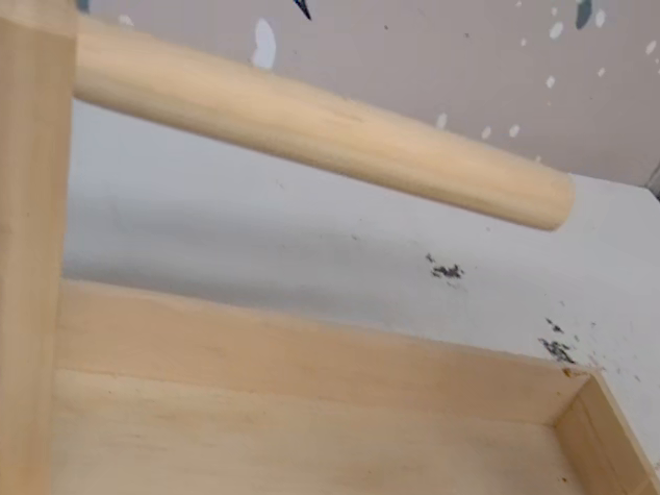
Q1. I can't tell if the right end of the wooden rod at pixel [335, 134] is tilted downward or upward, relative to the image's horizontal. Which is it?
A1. down

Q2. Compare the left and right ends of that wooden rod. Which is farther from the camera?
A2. the right end

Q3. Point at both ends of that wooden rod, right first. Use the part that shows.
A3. [571, 208] and [75, 53]

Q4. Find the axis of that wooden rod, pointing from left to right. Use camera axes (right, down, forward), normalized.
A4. x=0.90, y=0.17, z=0.39

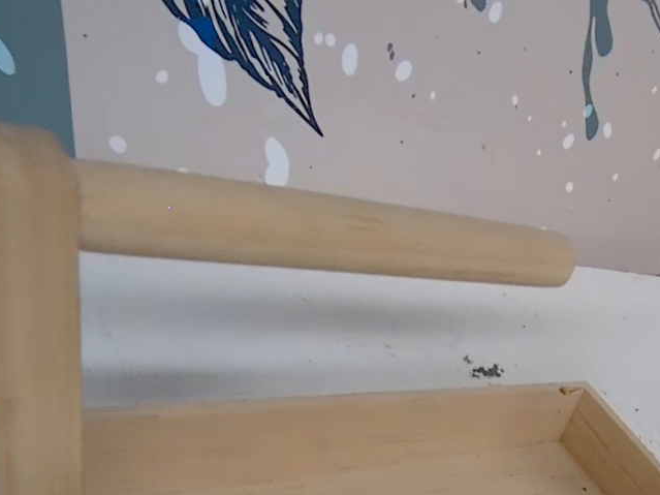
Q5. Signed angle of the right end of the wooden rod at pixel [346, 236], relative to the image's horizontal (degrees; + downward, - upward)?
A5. 7

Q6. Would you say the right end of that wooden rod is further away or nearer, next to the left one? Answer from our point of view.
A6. further away

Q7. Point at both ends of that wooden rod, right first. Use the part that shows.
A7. [573, 265] and [74, 202]

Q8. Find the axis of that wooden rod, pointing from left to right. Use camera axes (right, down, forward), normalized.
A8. x=0.86, y=0.03, z=0.51

